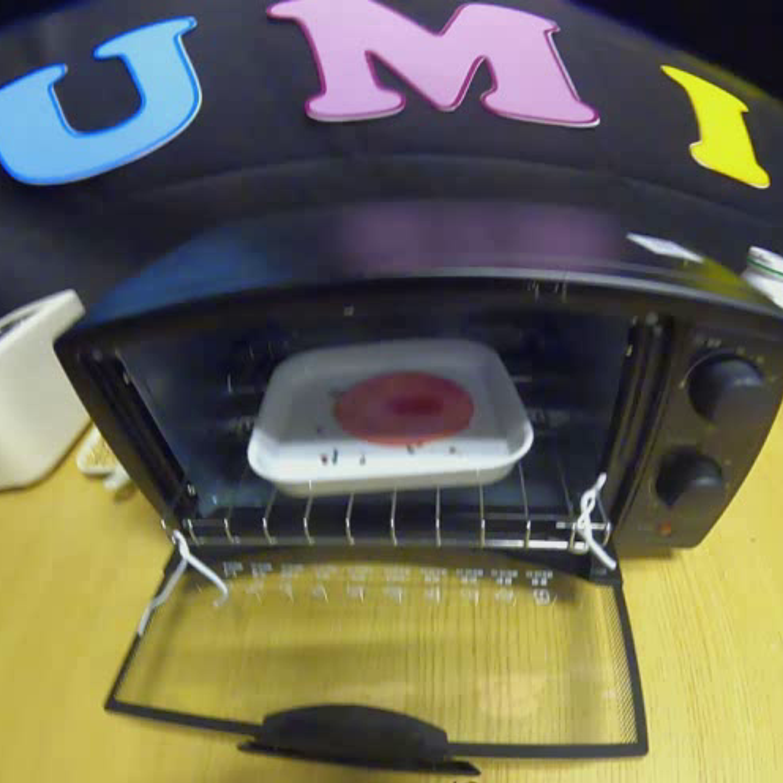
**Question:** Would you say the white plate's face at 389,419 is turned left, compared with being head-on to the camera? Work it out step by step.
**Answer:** Normal (right, down, forward): (-0.11, -0.83, -0.54)
Result: yes

